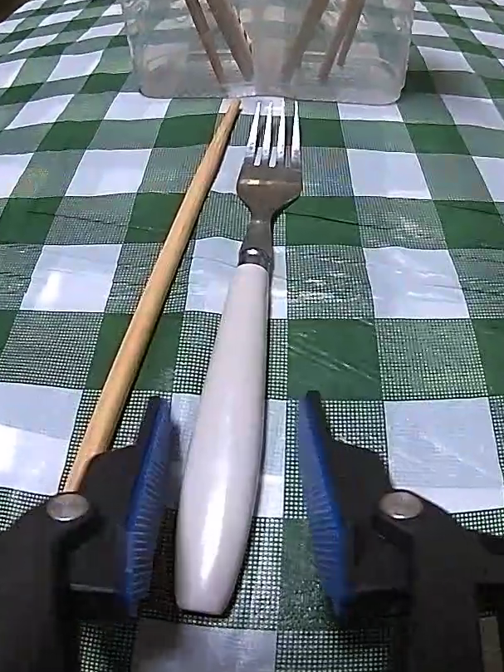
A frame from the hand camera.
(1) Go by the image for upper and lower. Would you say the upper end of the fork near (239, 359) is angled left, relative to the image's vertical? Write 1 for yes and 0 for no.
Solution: 0
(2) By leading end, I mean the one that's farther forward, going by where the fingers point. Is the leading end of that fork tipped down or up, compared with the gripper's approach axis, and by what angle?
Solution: Up by 30°.
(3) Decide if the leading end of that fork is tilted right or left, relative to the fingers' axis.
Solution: Right.
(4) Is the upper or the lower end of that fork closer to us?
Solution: The lower end.
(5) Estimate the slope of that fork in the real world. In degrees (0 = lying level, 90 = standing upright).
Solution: 5°.
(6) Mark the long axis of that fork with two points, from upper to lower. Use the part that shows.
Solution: (278, 103) and (197, 612)
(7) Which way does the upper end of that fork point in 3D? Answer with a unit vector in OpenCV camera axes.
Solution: x=0.11, y=-0.76, z=0.64
